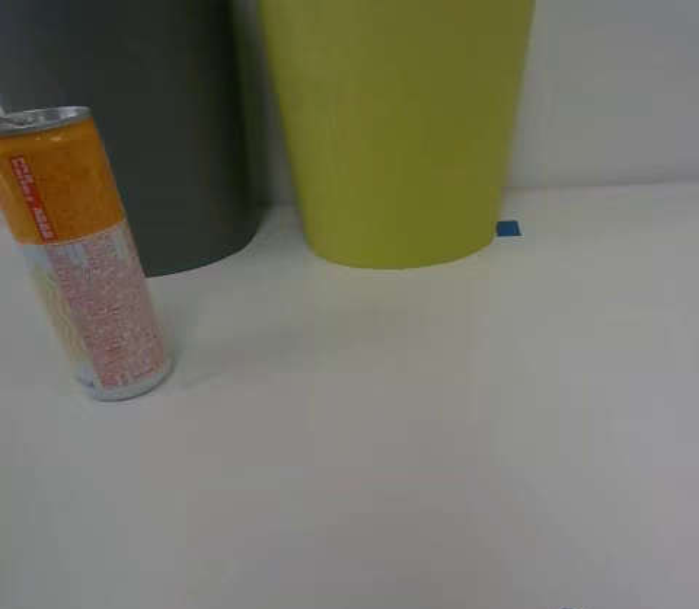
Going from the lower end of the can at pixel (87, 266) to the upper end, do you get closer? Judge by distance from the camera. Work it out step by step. Ends: upper (40, 108); lower (126, 398)
Axis, lower to upper (right, down, forward): [-0.01, -0.91, -0.41]
Result: yes
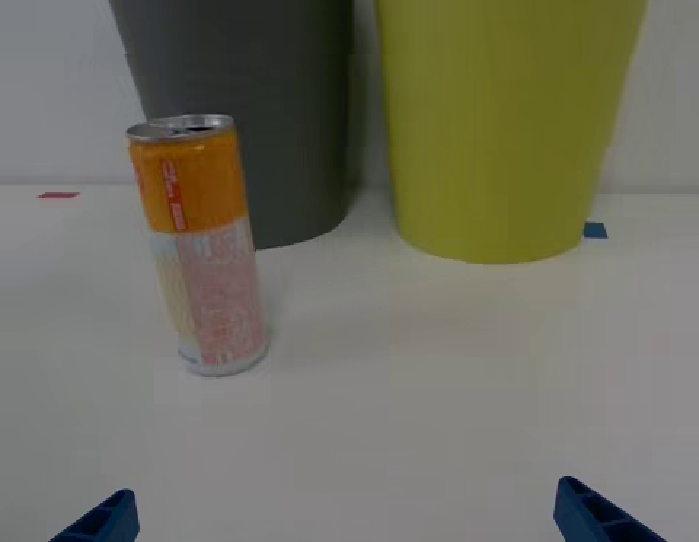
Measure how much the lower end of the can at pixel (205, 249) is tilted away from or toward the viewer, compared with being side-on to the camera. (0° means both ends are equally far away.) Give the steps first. Ends: lower (225, 375); upper (185, 115)
Axis, upper to lower (right, down, forward): [0.02, 0.91, 0.42]
Result: away by 23 deg
